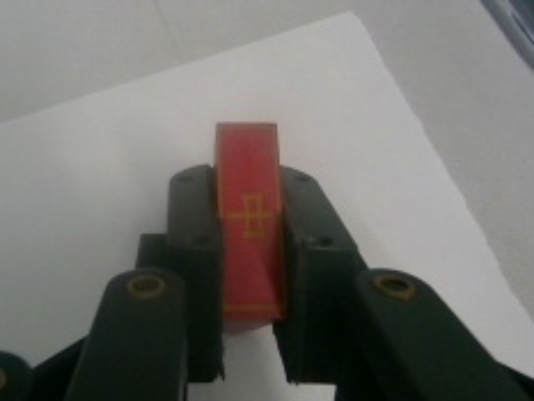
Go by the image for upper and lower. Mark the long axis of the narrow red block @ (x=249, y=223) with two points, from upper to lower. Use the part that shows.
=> (x=244, y=121) and (x=254, y=328)
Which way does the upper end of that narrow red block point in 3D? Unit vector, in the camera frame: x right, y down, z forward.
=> (-0.05, -0.94, 0.34)
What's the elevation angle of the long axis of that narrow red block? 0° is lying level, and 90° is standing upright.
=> 3°
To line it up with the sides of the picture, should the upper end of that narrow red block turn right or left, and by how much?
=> turn it 3° right
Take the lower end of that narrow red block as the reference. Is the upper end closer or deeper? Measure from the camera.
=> deeper
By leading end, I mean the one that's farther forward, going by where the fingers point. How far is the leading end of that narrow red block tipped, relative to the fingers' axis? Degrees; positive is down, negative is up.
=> -50
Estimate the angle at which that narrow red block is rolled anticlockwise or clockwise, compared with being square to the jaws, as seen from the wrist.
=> 0°
